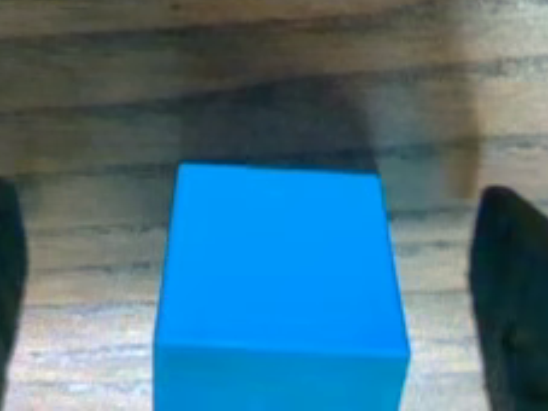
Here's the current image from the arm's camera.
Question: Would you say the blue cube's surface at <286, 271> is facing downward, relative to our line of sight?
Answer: Nope

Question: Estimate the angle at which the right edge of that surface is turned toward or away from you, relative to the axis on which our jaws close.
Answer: Away by 2°

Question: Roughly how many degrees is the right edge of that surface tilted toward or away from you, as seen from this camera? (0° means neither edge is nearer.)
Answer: Away by 7°

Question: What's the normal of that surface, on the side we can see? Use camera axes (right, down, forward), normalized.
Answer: x=0.08, y=-0.68, z=-0.73

